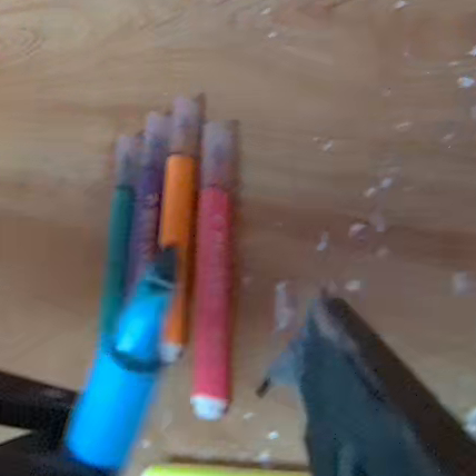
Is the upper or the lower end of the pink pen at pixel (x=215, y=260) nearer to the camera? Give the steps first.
Ends: upper (x=220, y=120); lower (x=209, y=419)
Axis, lower to upper (right, down, forward): [0.07, -0.92, 0.40]
Result: lower

